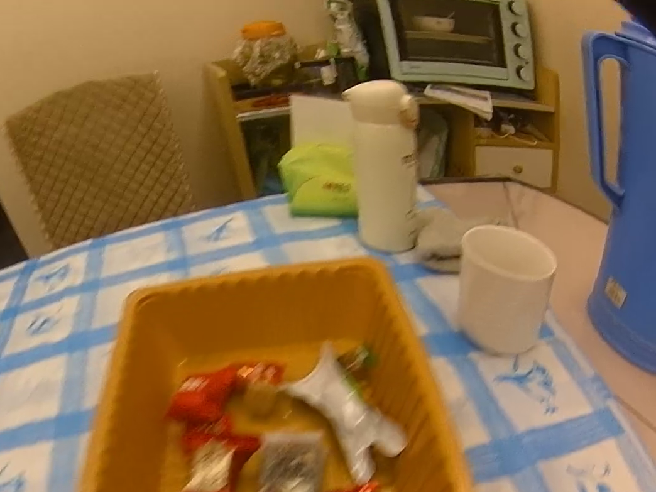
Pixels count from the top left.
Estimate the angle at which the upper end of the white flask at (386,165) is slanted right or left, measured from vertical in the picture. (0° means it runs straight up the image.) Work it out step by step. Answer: Ends: upper (379,79); lower (388,251)
Result: 3 deg left
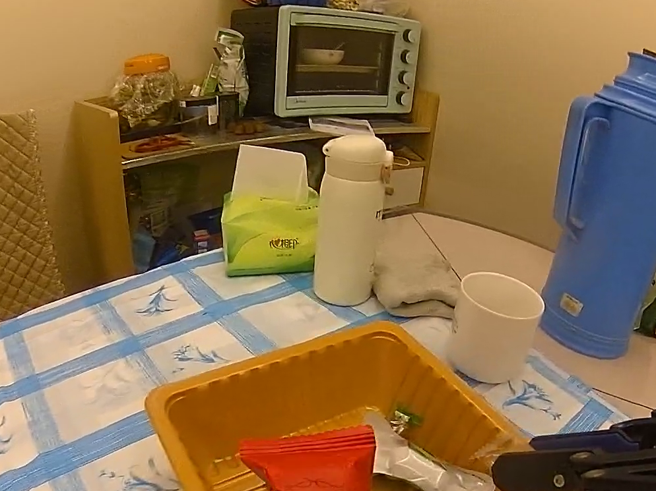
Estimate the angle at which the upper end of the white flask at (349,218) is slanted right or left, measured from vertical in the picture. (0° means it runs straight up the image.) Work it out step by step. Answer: Ends: upper (359,133); lower (338,305)
Result: 7 deg right
